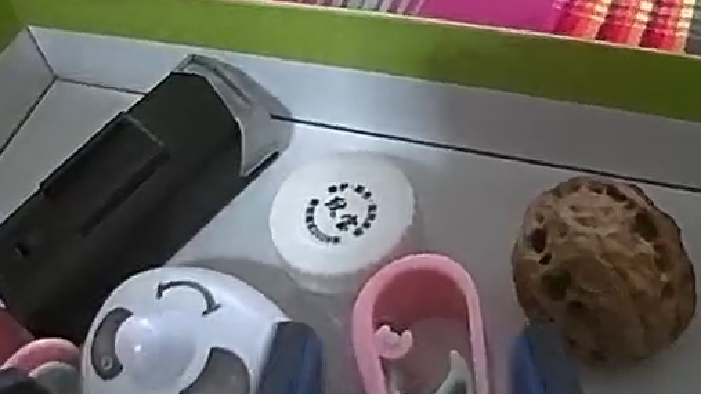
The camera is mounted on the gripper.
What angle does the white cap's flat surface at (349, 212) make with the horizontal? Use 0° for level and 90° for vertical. 2°.
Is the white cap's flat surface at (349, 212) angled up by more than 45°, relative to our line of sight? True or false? False.
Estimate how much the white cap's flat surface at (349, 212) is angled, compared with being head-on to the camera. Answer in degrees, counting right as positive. -16
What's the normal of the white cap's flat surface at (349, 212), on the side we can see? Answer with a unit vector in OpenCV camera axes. [-0.23, -0.56, -0.80]
